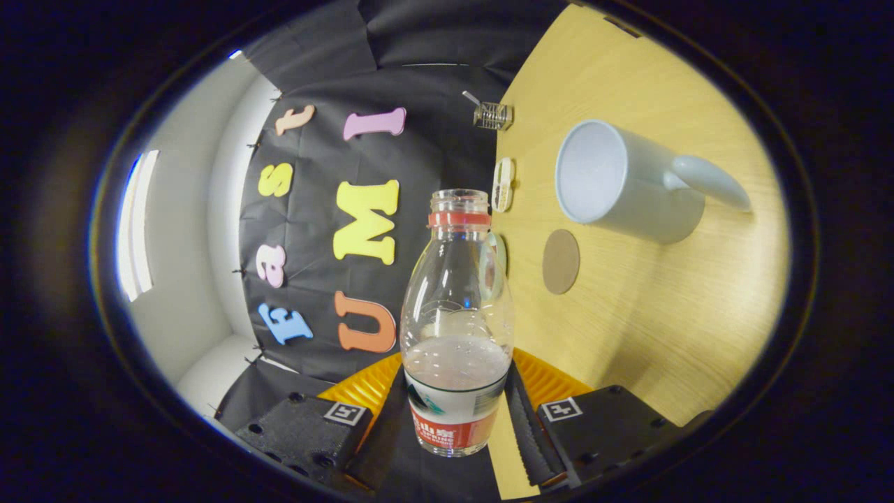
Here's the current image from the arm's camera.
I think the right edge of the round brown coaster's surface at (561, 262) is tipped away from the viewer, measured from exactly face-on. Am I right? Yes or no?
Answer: No
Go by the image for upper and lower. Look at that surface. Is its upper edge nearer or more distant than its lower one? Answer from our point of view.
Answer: More distant
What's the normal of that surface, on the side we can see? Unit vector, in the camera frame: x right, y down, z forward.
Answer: [-0.99, -0.10, -0.04]
